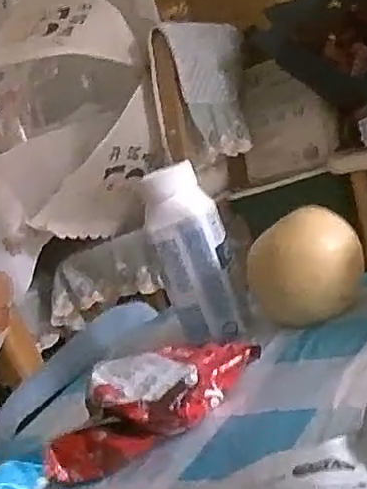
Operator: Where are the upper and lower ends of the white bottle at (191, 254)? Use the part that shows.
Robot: (165, 167) and (220, 342)
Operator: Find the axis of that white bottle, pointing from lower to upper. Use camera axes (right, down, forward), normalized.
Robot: x=-0.32, y=-0.94, z=-0.10
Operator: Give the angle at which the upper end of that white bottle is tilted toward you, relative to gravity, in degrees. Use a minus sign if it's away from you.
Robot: -3
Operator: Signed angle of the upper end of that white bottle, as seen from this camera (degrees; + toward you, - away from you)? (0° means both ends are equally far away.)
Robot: 7
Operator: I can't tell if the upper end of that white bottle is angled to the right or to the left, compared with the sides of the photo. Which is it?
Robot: to the left
